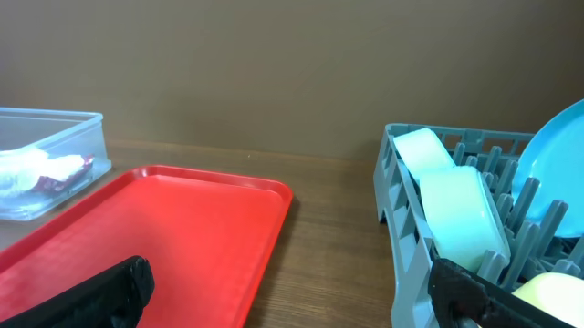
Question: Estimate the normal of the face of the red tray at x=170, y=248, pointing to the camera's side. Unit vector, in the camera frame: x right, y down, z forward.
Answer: [0.02, -0.90, -0.44]

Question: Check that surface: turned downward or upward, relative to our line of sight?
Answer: up

